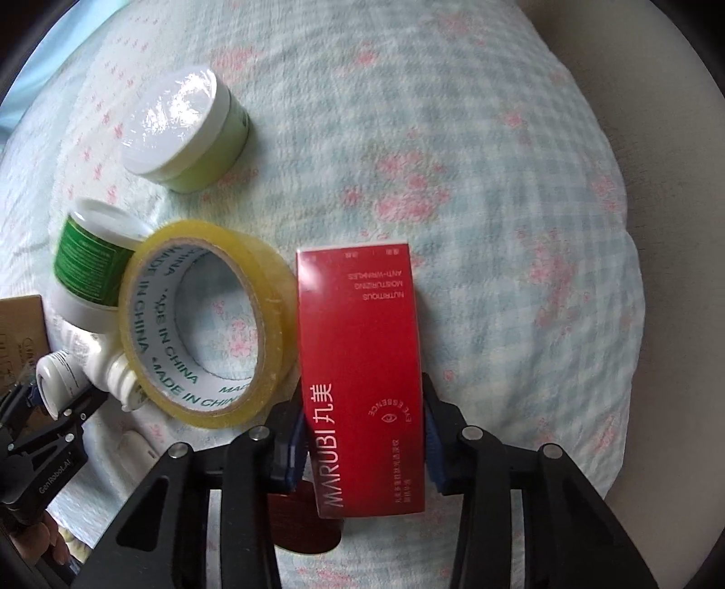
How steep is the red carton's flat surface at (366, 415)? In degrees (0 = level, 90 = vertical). 13 degrees
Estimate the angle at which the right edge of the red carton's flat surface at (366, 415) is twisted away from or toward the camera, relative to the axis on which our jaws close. 0 degrees
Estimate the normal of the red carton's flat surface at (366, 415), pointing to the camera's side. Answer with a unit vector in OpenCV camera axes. x=-0.01, y=-0.17, z=-0.99
